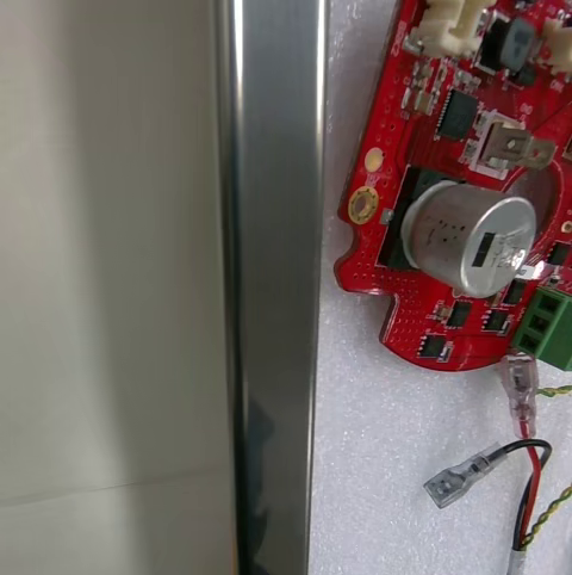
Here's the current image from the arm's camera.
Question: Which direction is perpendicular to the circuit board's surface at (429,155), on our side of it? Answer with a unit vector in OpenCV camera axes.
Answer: [0.40, 0.21, -0.89]

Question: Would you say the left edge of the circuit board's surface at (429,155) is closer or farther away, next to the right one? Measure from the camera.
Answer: closer

